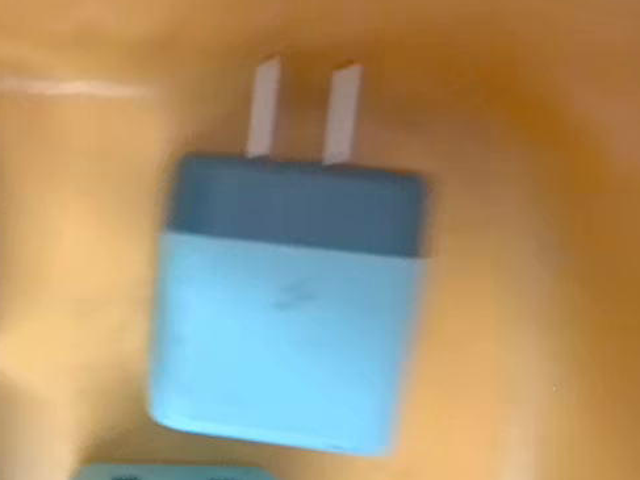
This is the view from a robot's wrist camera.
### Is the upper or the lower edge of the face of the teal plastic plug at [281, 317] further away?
Lower.

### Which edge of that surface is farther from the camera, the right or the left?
Right.

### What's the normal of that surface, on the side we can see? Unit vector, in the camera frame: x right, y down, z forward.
x=0.23, y=0.17, z=-0.96

